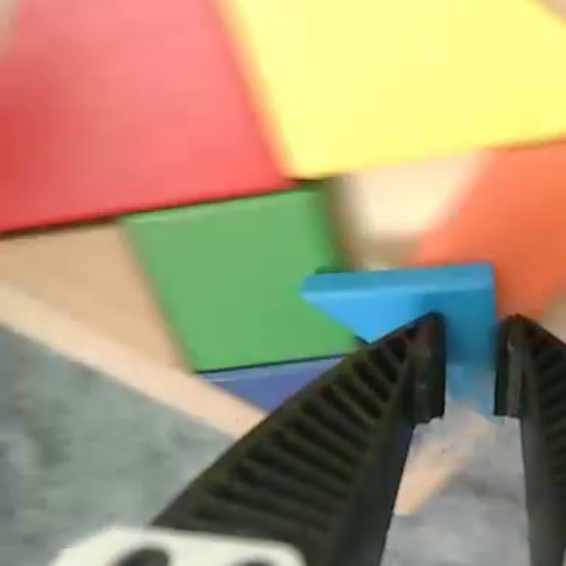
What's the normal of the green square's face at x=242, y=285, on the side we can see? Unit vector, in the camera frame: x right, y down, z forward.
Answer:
(-0.23, 0.54, -0.81)
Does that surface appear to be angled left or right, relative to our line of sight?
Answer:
left
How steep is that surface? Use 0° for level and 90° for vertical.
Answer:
2°
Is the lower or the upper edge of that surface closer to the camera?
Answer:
upper
